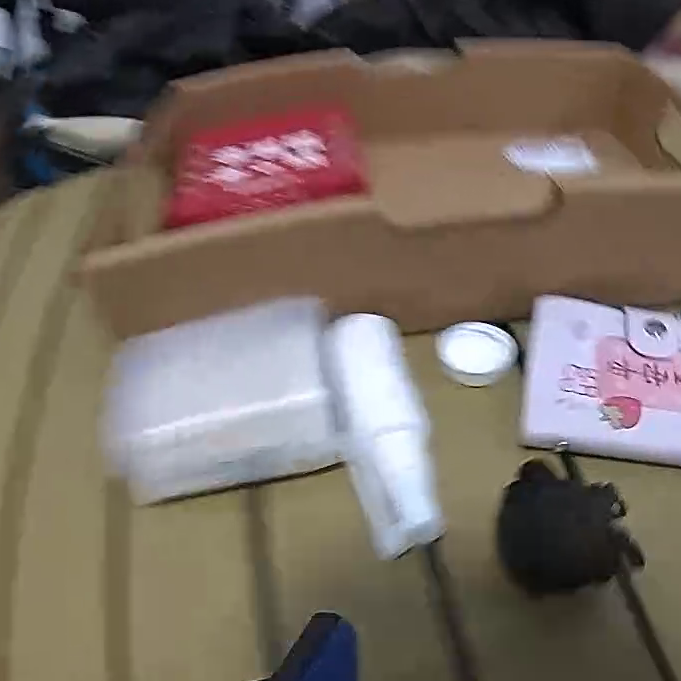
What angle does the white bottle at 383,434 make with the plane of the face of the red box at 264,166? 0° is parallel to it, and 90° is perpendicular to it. 11°.
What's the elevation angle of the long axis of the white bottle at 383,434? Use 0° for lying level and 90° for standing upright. 11°.
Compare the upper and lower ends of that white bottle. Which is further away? Upper.
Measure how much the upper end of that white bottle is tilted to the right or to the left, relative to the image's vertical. Left by 13°.
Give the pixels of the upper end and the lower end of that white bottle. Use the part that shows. 358,314 and 411,553
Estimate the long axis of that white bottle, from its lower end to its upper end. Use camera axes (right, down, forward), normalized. (-0.15, -0.79, 0.59)
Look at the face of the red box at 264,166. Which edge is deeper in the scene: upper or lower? Upper.
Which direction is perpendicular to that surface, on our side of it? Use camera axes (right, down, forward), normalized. (-0.11, -0.72, -0.68)
